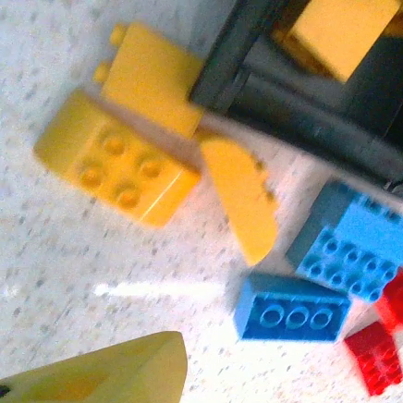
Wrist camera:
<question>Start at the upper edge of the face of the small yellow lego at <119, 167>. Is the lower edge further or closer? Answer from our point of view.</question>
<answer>further</answer>
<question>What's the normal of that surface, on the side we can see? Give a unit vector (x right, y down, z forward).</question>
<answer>[0.08, 0.32, -0.94]</answer>
